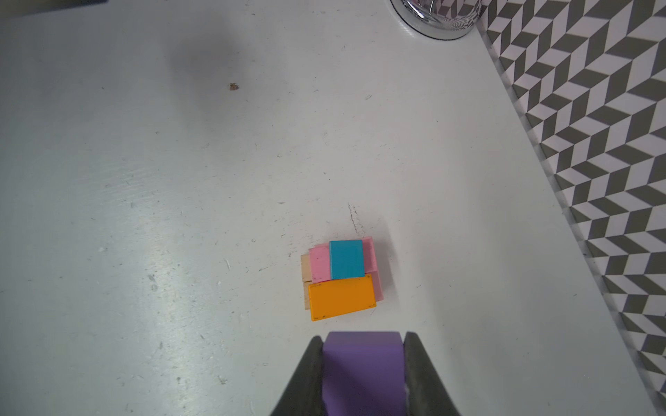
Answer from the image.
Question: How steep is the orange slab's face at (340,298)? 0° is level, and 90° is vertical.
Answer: 2 degrees

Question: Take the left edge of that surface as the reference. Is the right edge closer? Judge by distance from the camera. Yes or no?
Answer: no

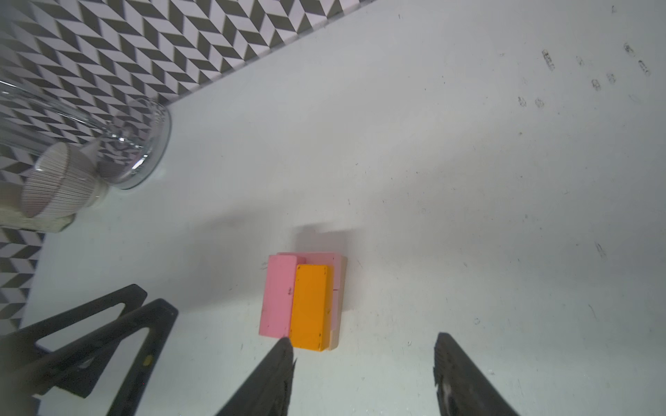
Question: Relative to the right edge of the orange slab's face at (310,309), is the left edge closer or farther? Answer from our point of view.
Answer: farther

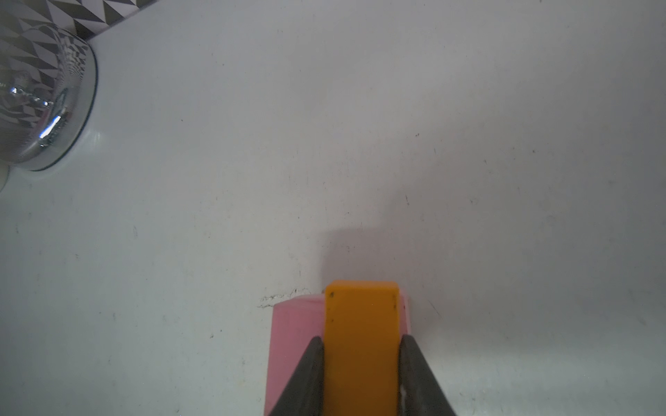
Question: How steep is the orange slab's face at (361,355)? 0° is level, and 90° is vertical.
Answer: 9 degrees

